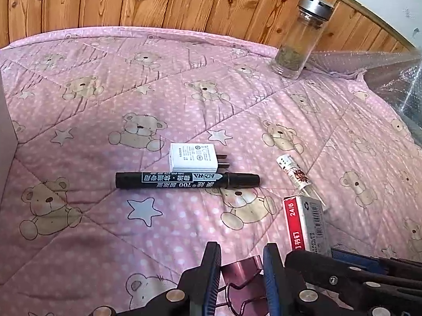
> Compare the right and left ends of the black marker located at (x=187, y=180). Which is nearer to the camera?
Left
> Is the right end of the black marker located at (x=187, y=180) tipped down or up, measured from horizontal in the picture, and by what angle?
0°
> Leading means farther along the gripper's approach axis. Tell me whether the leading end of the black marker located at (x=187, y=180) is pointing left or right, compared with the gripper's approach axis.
Right
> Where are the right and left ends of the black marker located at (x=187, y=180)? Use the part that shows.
(x=259, y=181) and (x=115, y=180)
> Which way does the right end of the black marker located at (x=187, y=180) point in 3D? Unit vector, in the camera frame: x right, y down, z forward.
(0.96, 0.04, 0.27)
